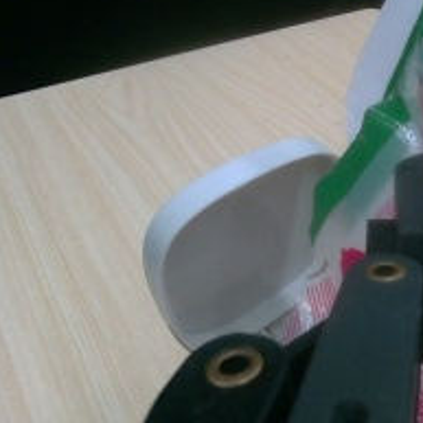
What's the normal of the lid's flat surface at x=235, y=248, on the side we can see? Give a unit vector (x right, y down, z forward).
(0.53, 0.60, -0.60)
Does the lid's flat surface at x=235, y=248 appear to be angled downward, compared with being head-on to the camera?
Yes.
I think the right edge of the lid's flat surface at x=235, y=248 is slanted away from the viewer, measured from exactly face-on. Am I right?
Yes.
